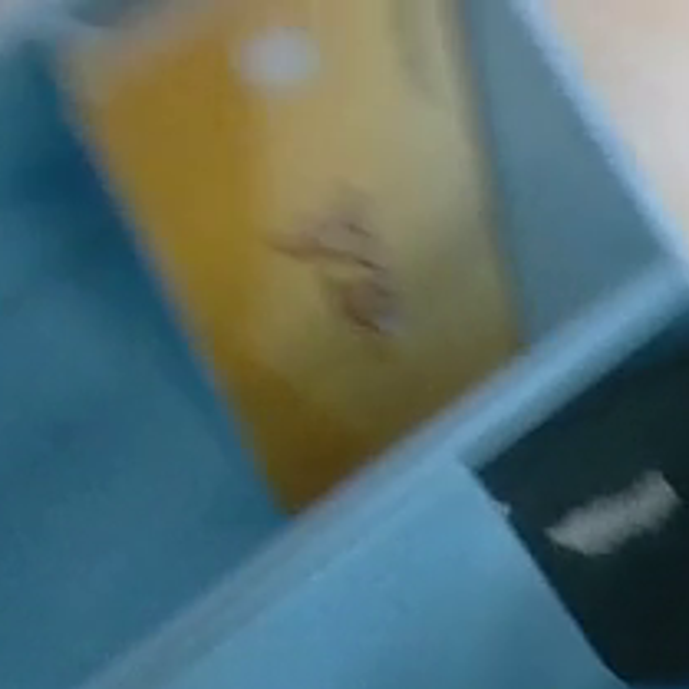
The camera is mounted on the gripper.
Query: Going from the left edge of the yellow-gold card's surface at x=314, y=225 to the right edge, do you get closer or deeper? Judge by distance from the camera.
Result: Deeper.
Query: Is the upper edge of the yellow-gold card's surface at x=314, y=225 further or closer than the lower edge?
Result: Closer.
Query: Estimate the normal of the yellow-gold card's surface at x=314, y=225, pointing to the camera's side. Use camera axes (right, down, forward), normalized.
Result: [0.55, 0.47, -0.69]
